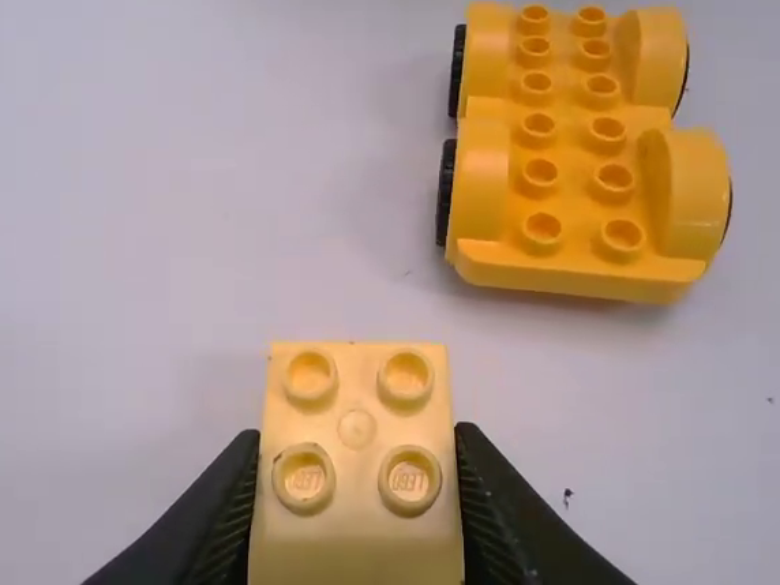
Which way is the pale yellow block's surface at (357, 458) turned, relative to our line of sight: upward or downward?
up
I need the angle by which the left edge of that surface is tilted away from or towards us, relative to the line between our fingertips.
2 deg away
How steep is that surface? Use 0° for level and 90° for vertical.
3 deg
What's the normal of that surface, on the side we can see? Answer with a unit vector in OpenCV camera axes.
[0.01, -0.48, -0.88]
